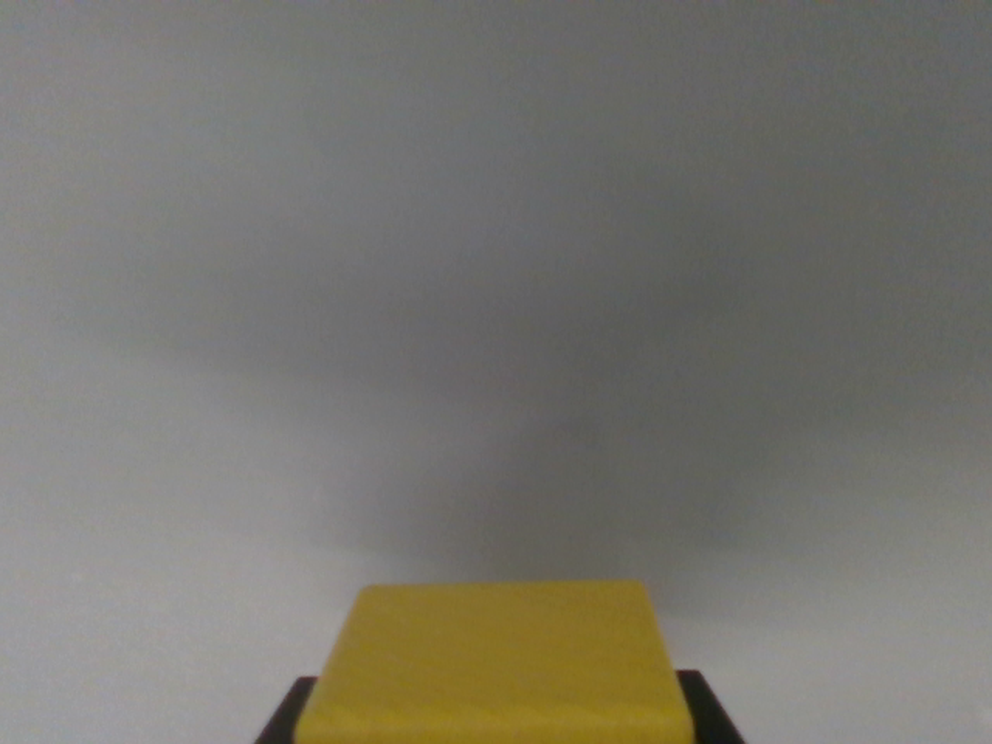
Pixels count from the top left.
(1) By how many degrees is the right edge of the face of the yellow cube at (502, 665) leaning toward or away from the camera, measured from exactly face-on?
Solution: 1 deg toward the camera.
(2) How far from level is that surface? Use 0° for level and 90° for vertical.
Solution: 85 deg.
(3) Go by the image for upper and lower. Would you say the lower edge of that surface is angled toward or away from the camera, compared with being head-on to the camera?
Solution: Toward the camera.
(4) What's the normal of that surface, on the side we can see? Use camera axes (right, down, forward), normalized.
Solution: [-0.01, -0.97, -0.22]
